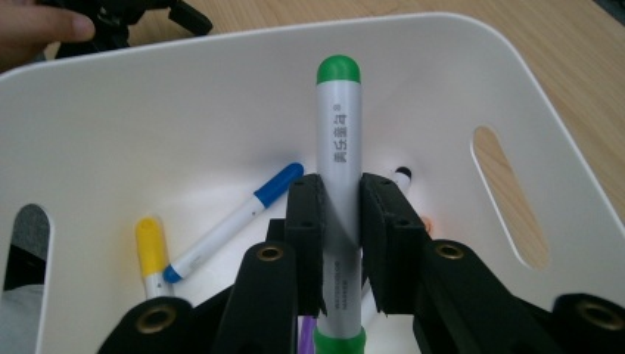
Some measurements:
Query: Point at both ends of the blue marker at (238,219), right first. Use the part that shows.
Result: (301,165) and (167,281)
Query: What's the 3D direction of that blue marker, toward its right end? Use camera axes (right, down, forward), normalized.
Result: (0.73, -0.65, 0.20)
